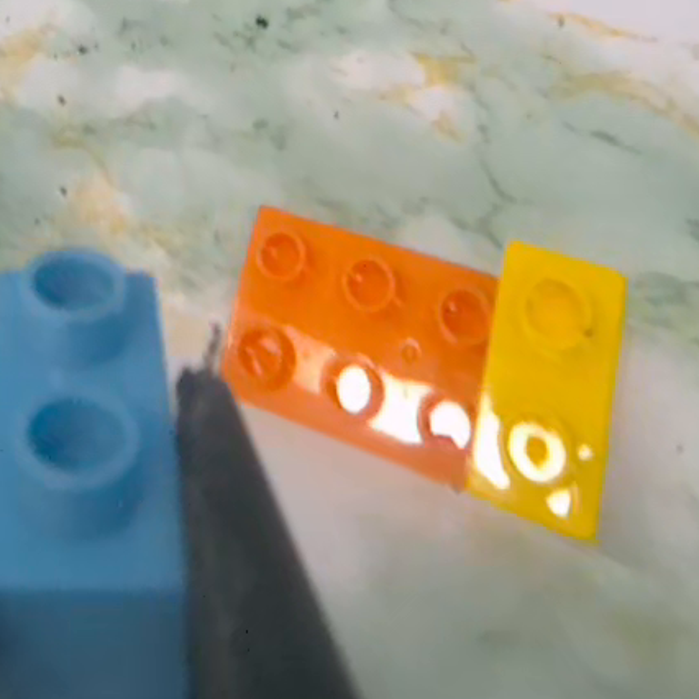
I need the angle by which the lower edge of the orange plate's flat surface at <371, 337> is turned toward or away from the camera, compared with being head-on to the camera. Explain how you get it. Normal (right, down, forward): [-0.21, -0.07, -0.97]
Result: toward by 4°
